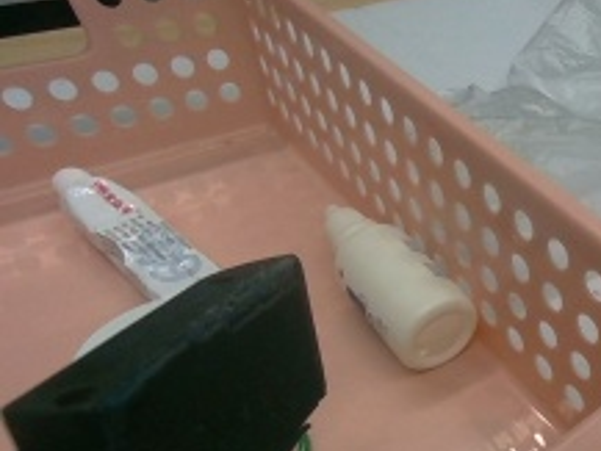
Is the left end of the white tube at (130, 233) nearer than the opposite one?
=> No
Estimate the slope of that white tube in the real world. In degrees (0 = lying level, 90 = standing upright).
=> 4 degrees
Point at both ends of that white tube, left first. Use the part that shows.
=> (62, 169) and (190, 291)
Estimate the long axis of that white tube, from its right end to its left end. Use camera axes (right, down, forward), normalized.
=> [-0.55, -0.49, 0.68]
